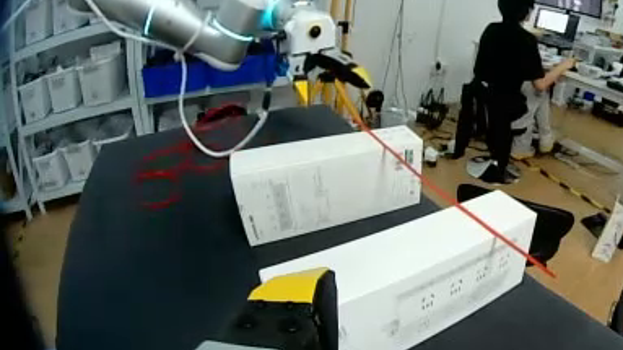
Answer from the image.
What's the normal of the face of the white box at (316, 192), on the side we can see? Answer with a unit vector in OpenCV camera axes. (0.23, 0.47, -0.85)
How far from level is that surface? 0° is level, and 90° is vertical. 88 degrees
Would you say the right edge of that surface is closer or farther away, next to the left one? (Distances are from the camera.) Farther away
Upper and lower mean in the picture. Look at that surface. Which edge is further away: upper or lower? Lower
